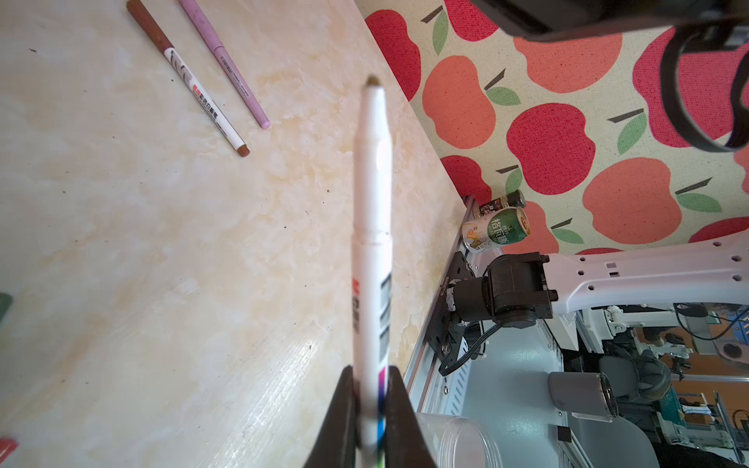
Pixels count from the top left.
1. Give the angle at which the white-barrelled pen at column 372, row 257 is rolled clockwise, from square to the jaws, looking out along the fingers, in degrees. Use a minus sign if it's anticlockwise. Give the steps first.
Ends: upper column 373, row 75; lower column 371, row 467
Axis, lower to upper (right, down, forward): (0.01, -0.95, -0.33)
Fingers: (-0.03, -0.47, 0.88)
Result: 0
